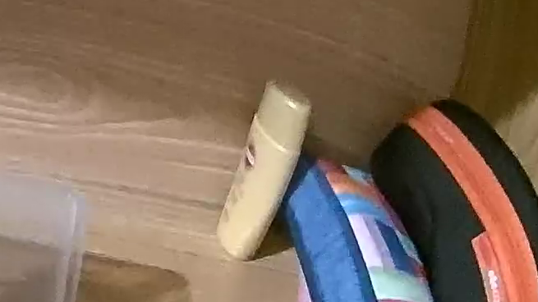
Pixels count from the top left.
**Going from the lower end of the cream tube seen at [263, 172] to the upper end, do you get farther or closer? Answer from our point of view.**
closer

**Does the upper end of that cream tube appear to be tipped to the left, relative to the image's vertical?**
no

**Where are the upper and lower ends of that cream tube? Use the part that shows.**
[287, 86] and [232, 255]

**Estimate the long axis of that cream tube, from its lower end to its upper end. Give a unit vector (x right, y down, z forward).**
[0.32, -0.87, -0.38]

